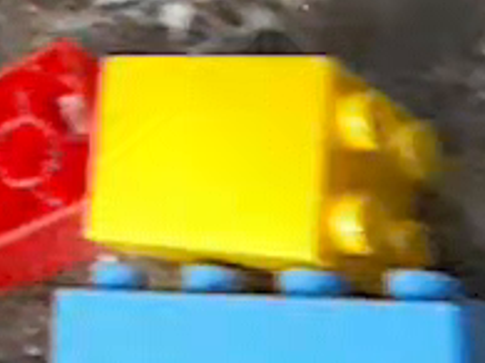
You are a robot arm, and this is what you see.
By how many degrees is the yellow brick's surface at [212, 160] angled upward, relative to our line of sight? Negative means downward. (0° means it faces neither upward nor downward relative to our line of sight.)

17

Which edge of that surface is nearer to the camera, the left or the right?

the right edge

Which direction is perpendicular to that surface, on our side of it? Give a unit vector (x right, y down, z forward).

x=-0.43, y=-0.25, z=-0.86

